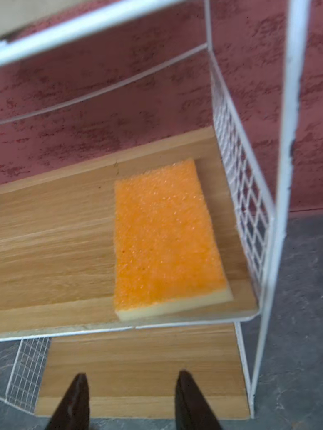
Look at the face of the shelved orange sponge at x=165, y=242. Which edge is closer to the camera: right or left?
Right
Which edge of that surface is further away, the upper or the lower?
Upper
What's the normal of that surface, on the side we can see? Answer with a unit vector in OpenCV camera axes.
[-0.21, -0.65, -0.73]
